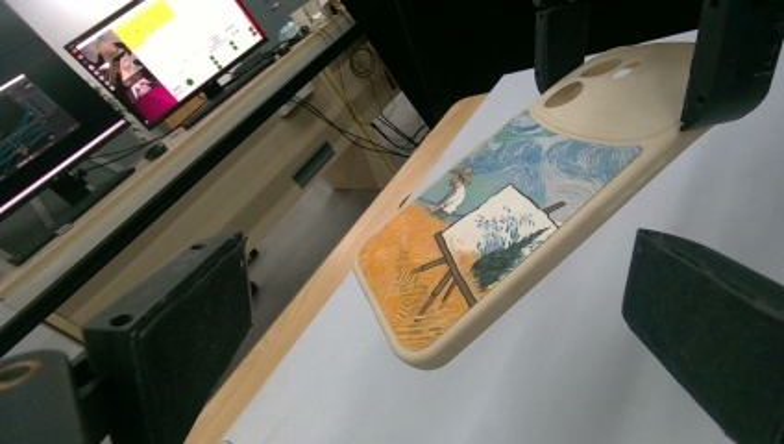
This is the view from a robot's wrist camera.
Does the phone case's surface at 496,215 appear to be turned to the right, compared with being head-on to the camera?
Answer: Nope
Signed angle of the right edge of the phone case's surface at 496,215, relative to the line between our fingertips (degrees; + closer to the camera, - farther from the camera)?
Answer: 34
